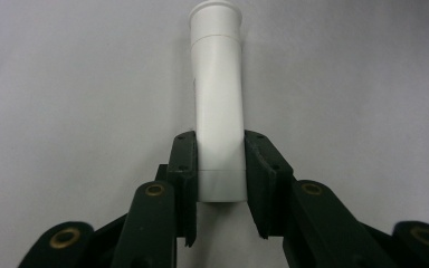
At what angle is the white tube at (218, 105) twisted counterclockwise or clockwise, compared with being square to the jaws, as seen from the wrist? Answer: CCW by 3 degrees
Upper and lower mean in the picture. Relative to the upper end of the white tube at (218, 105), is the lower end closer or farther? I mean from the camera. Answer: closer
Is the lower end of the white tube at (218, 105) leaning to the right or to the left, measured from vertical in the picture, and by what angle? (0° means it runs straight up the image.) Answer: right by 4 degrees
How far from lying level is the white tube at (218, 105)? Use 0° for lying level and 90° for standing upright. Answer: 4 degrees
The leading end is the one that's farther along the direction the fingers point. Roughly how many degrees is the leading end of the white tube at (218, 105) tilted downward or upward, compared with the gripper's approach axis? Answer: up by 58 degrees
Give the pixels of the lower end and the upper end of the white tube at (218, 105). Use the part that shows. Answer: (225, 201) and (211, 1)
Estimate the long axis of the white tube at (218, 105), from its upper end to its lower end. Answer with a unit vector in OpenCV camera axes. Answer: x=0.06, y=0.97, z=-0.25
